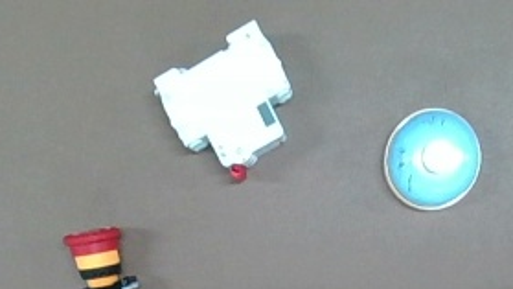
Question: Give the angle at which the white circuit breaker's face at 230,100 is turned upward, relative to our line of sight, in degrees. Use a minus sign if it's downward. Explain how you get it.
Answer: Normal (right, down, forward): [-0.09, -0.11, -0.99]
Result: 9

